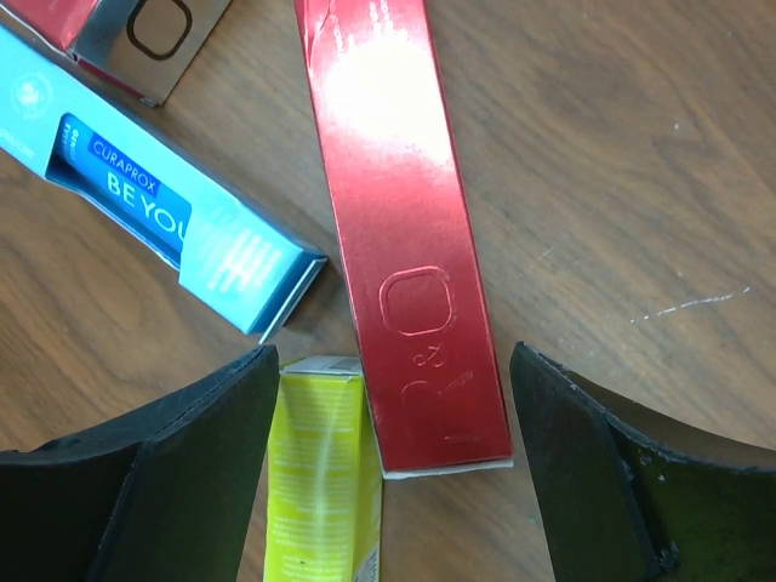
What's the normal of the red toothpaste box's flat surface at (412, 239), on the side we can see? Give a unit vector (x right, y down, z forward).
x=-0.17, y=0.04, z=-0.98

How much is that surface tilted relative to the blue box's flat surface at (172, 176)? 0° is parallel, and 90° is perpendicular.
4 degrees

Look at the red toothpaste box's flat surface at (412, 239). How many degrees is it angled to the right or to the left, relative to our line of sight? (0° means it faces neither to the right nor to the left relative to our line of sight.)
Left by 7 degrees

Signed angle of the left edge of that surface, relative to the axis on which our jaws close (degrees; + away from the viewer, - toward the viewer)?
9

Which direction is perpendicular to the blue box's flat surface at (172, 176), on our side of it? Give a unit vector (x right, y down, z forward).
x=-0.12, y=0.01, z=-0.99

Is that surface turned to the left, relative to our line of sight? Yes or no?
Yes

